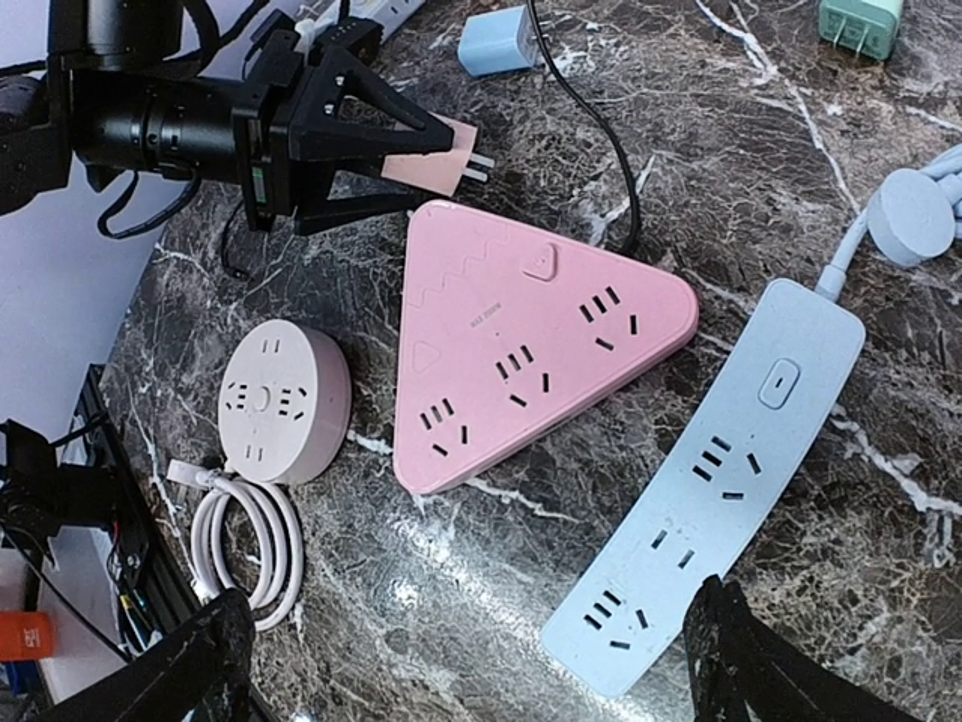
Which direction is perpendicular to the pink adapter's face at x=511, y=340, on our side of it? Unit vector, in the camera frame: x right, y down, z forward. [-0.39, -0.05, -0.92]
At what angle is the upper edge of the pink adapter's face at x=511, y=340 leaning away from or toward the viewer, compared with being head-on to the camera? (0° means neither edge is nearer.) 5° away
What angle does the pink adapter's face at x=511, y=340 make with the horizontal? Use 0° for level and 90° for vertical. 11°
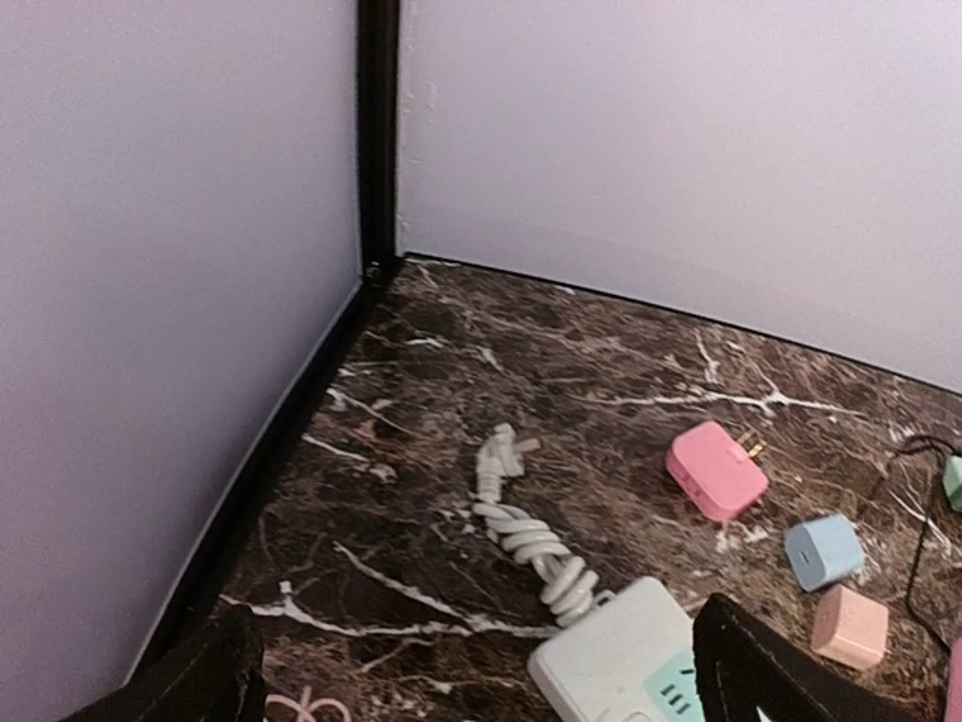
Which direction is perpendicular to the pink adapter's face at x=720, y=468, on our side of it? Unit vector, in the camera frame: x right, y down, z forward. [0.09, -0.72, -0.69]
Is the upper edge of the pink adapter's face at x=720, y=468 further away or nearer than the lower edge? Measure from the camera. further away
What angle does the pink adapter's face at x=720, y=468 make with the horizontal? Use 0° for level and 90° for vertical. 1°
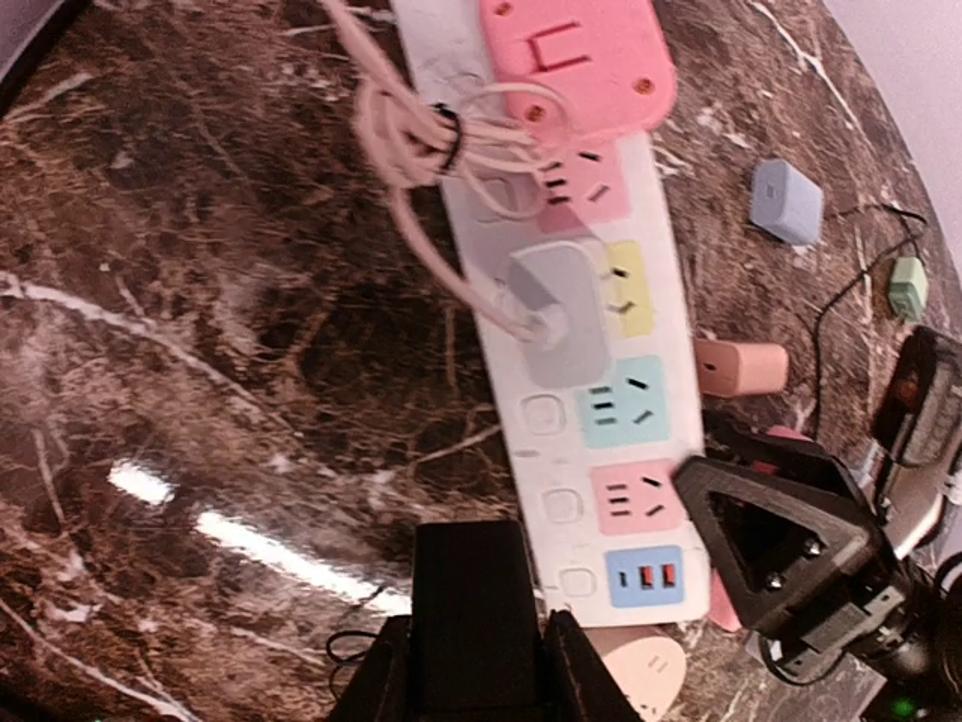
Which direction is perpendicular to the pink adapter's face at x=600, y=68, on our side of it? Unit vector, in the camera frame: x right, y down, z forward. [-0.28, 0.33, -0.90]
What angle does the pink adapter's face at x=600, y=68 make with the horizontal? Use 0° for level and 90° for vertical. 40°
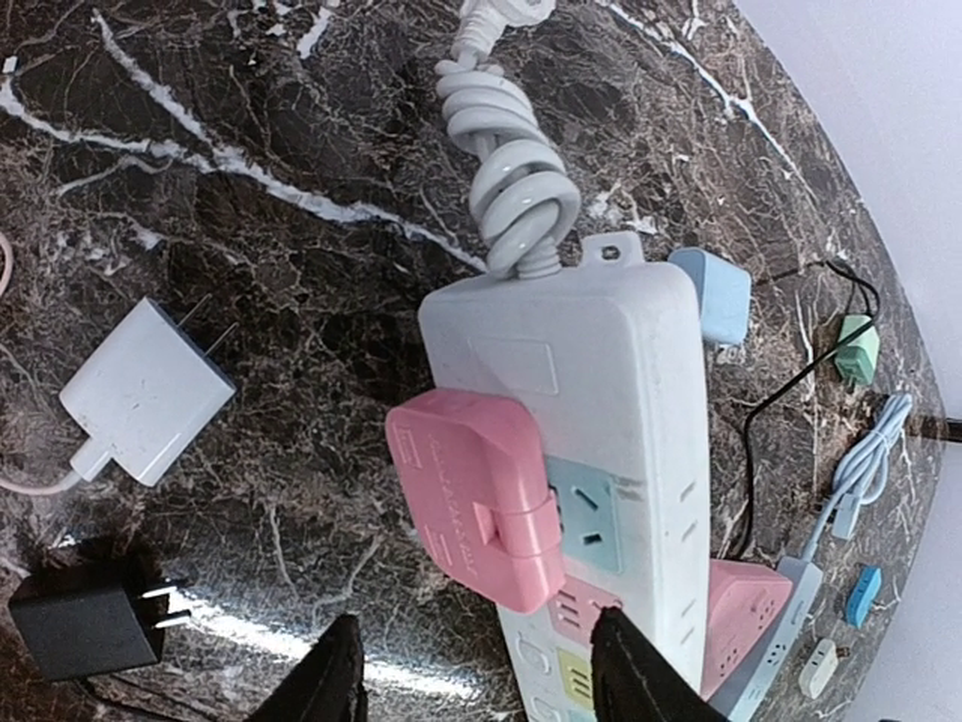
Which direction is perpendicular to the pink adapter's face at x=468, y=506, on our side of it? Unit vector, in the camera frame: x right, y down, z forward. [-0.66, 0.34, -0.67]
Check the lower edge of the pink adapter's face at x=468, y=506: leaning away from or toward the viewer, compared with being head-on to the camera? away
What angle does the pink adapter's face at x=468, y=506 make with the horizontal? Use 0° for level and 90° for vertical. 72°
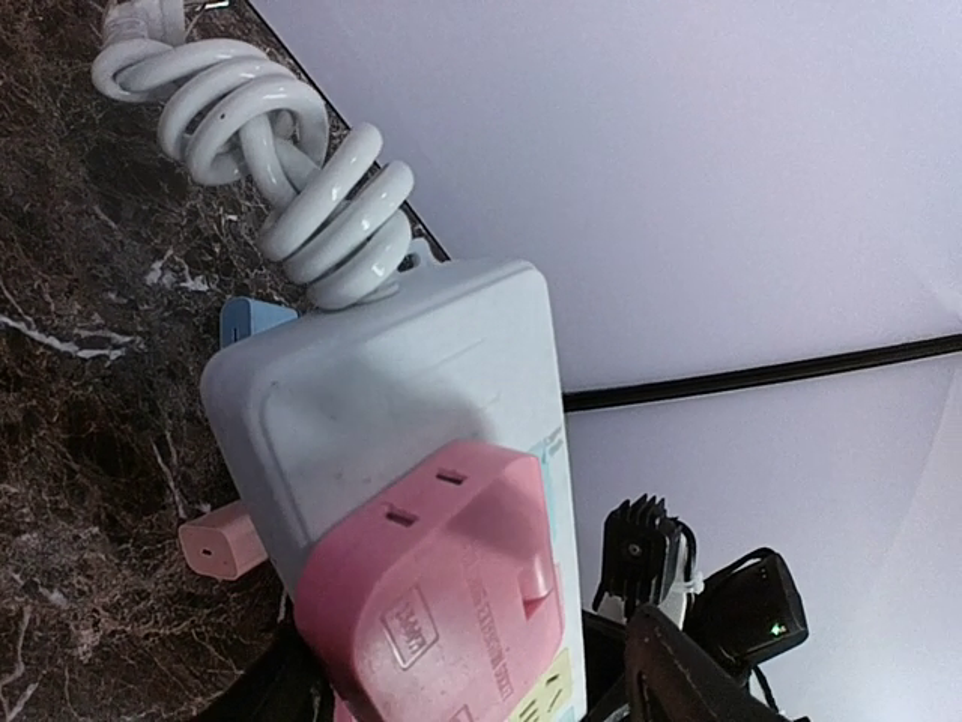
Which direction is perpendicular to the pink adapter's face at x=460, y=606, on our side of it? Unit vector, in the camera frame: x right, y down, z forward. [0.77, 0.08, -0.63]
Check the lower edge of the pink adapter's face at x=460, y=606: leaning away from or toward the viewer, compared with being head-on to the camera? away
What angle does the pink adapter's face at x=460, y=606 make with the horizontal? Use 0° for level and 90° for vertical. 22°
